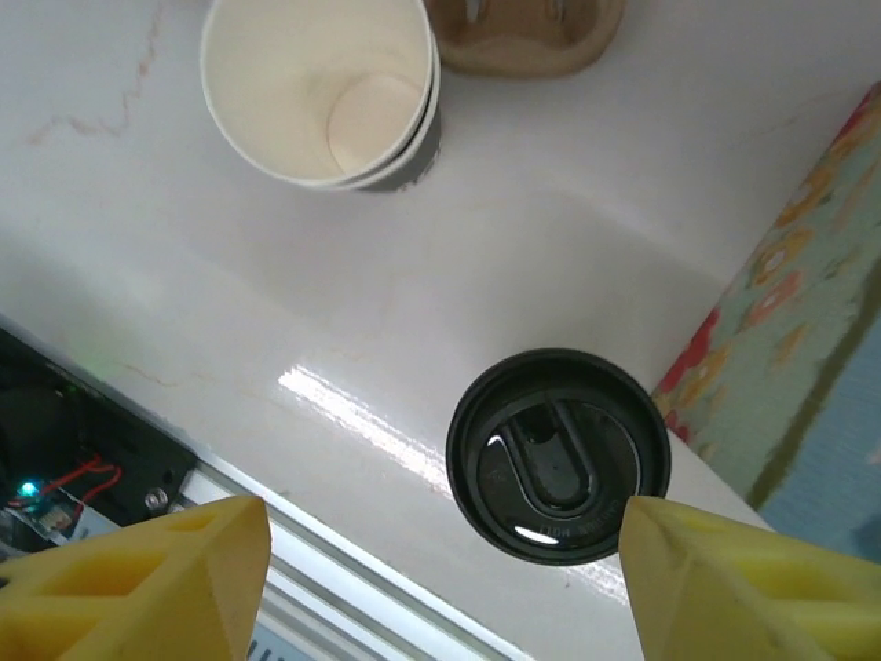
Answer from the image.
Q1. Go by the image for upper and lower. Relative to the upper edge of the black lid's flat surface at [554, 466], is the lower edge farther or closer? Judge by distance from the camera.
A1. farther

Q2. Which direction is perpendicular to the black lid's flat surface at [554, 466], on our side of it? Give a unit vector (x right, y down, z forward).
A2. (-0.13, 0.14, -0.98)

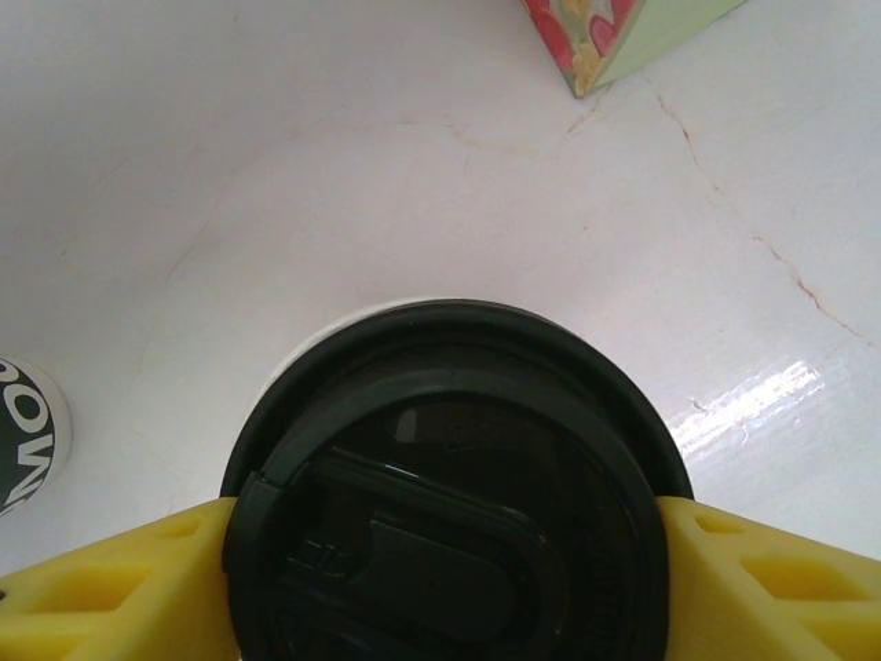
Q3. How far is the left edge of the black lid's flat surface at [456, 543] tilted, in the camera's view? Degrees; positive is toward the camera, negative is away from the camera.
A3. -1

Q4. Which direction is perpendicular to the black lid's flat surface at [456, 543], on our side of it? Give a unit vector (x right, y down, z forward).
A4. (-0.04, 0.05, -1.00)

